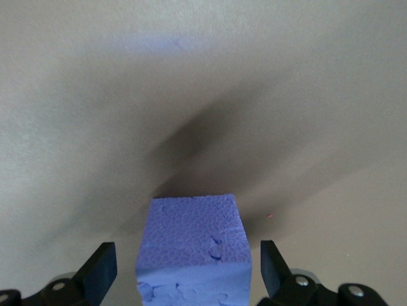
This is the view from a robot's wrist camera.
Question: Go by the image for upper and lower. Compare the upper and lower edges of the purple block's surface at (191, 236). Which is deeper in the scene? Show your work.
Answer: Normal (right, down, forward): [-0.04, -0.89, -0.45]
Result: the upper edge

